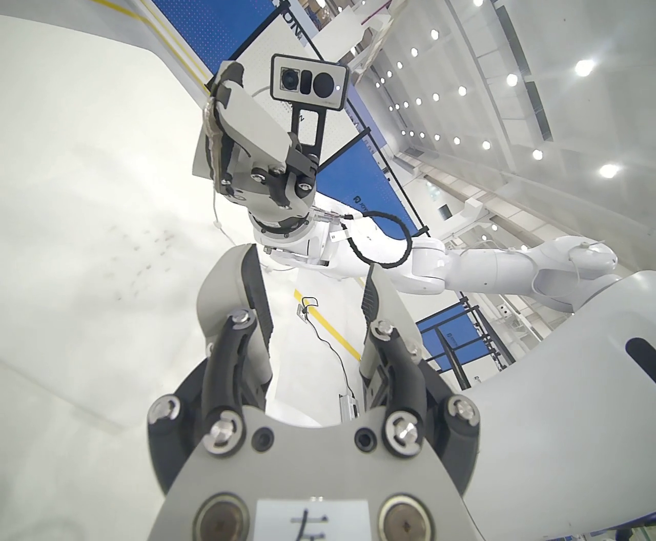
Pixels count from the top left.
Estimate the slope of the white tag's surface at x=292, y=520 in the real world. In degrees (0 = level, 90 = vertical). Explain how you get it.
Normal (right, down, forward): (0.20, -0.79, -0.58)
Up: (0.84, -0.46, -0.28)
Result: 46°.

